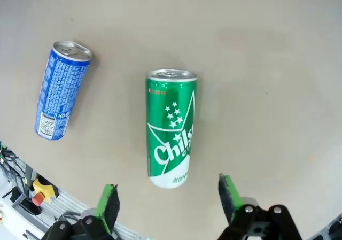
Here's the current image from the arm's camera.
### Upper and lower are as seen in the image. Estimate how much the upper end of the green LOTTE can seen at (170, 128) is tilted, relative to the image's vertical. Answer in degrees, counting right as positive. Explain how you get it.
Ends: upper (170, 69); lower (169, 188)
Result: 0

